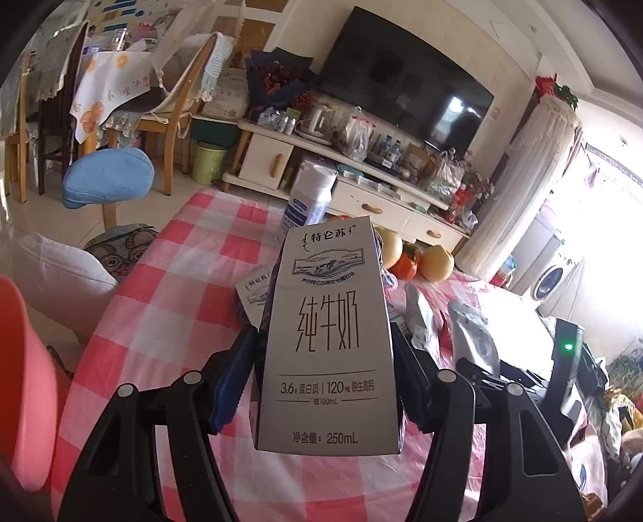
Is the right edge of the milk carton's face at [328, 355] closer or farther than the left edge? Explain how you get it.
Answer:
Normal (right, down, forward): x=-0.28, y=-0.67, z=-0.69
Result: Closer
